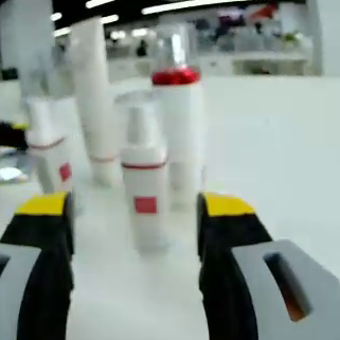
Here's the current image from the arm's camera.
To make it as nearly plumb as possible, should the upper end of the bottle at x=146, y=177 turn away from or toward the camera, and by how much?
Turn it 6 degrees toward the camera
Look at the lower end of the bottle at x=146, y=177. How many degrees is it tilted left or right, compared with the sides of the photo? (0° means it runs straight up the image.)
5 degrees right
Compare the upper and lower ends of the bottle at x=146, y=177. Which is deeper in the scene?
The lower end
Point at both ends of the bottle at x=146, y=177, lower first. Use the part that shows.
x=152, y=252 and x=140, y=102
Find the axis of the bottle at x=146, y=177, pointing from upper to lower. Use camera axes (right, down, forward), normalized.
x=0.05, y=0.89, z=0.45
